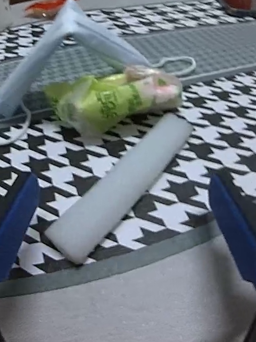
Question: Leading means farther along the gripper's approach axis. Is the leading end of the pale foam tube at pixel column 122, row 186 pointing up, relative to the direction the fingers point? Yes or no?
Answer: yes

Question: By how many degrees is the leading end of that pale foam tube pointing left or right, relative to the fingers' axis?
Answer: right by 38°

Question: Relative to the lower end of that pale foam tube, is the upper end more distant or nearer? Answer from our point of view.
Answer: more distant

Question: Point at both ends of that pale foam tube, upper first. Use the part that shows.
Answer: column 181, row 117 and column 60, row 252

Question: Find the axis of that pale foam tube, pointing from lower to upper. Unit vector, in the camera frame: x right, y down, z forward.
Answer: x=0.57, y=-0.64, z=0.51

